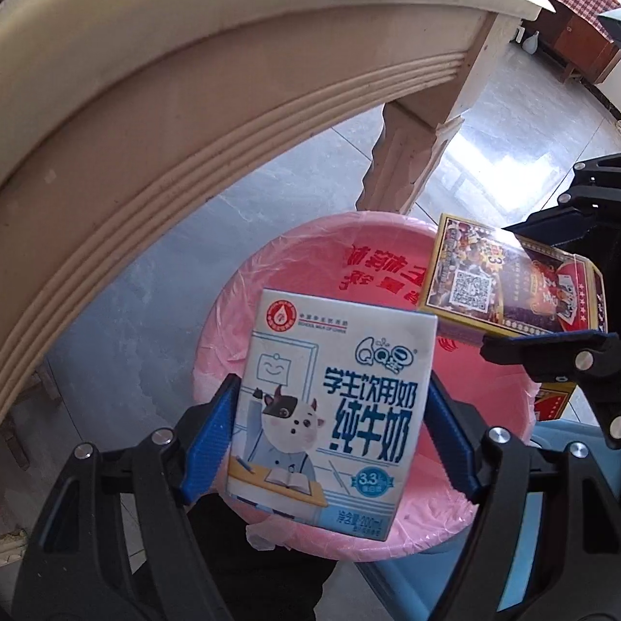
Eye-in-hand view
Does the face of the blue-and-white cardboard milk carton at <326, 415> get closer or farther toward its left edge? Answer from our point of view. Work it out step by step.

Normal (right, down, forward): [-0.24, -0.20, -0.95]
Result: Farther

